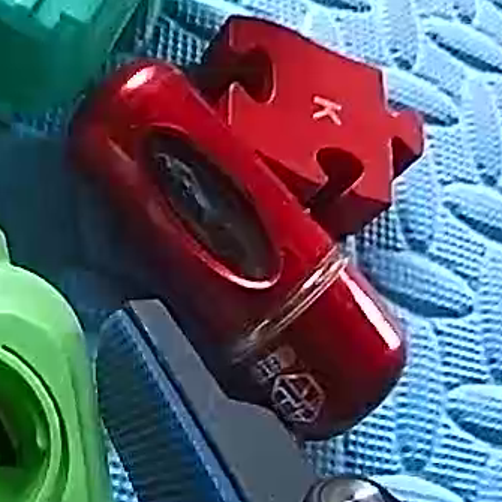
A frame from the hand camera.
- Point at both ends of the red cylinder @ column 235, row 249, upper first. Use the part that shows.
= column 112, row 75 and column 350, row 427
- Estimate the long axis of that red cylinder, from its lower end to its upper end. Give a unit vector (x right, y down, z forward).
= (-0.58, -0.81, 0.00)
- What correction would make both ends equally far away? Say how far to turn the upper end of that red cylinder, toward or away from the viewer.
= Turn it 1 deg toward the viewer.
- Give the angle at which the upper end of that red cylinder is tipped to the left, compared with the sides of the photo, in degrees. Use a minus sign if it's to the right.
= 34
